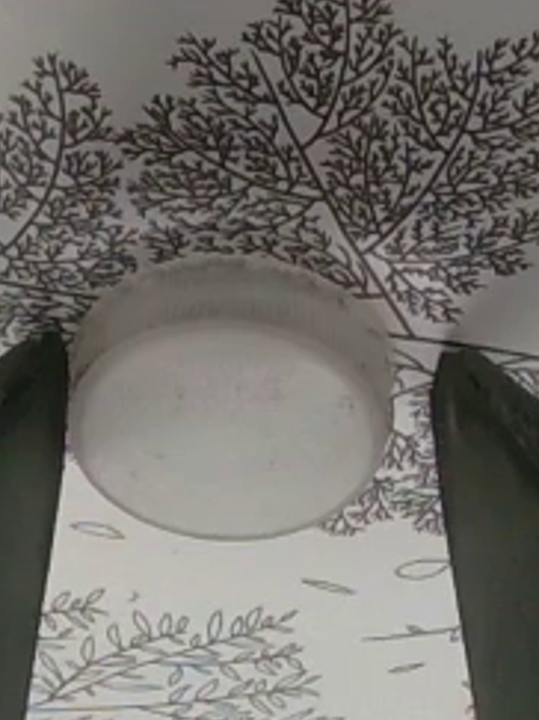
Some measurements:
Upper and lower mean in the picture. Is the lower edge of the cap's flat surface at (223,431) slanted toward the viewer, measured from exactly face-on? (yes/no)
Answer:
no
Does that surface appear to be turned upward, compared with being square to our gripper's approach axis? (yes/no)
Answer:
yes
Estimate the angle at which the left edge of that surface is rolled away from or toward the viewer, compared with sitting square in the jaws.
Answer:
3 degrees away from the viewer
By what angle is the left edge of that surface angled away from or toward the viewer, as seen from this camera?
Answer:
6 degrees away from the viewer
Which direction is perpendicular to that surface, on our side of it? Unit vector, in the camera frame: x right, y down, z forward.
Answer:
(-0.04, 0.64, -0.76)
